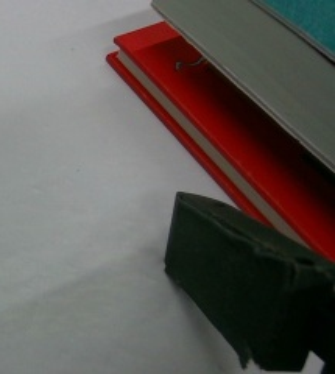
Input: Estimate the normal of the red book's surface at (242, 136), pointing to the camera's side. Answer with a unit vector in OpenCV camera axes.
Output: x=0.37, y=-0.47, z=-0.80
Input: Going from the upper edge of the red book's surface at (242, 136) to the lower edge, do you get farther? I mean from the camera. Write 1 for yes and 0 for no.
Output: 0
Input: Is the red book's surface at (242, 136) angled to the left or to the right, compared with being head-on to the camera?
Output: Right
